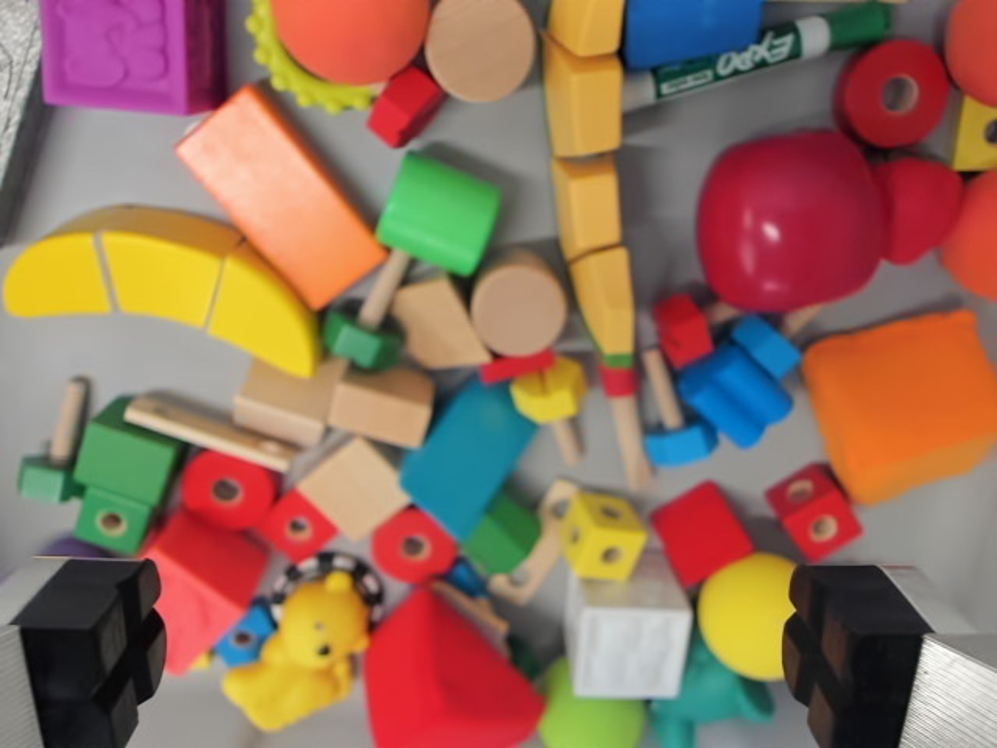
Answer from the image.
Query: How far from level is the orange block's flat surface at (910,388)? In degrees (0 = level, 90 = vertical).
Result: 38 degrees
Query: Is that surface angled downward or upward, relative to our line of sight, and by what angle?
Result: up by 17 degrees
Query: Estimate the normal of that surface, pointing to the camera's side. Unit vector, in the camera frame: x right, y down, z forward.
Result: [-0.07, -0.29, -0.96]
